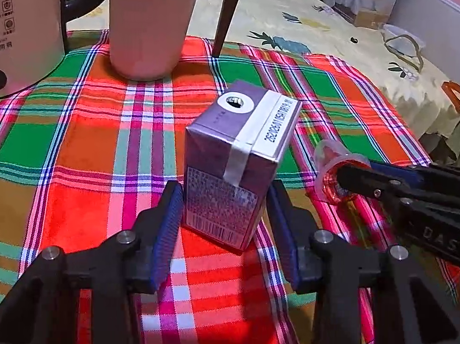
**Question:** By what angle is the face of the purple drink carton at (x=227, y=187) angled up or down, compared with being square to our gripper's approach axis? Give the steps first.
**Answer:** Normal (right, down, forward): [-0.32, 0.59, -0.74]
Fingers: [-0.02, -0.45, 0.89]
Result: 12 deg down

